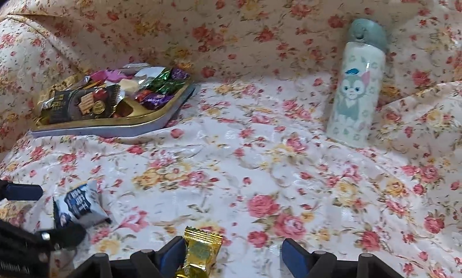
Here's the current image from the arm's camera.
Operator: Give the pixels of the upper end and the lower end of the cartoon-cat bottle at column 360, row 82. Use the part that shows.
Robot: column 369, row 20 and column 345, row 144
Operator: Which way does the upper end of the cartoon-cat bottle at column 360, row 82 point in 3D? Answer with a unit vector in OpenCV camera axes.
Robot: (0.12, -0.95, -0.27)
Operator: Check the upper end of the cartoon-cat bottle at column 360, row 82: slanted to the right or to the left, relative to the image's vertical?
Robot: right
